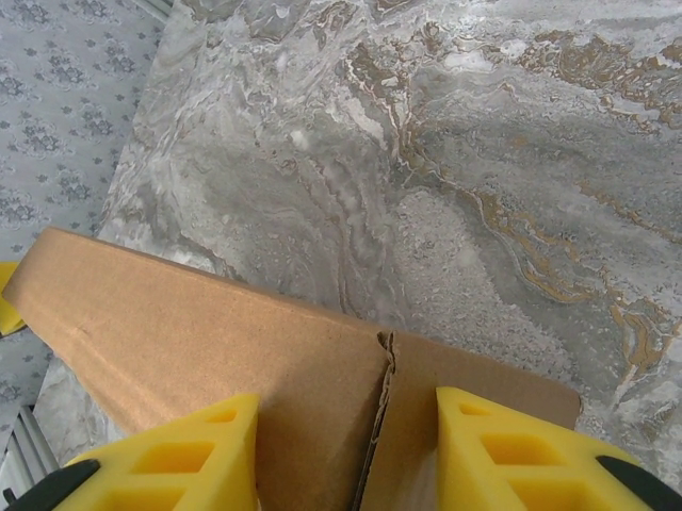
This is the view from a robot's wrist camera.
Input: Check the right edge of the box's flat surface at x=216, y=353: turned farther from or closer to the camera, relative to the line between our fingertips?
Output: Closer to the camera.
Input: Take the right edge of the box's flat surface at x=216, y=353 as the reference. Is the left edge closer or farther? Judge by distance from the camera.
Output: Farther.
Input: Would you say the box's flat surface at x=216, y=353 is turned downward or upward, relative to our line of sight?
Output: Upward.
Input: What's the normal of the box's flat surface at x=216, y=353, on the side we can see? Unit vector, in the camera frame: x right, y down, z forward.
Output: [-0.60, -0.36, -0.71]
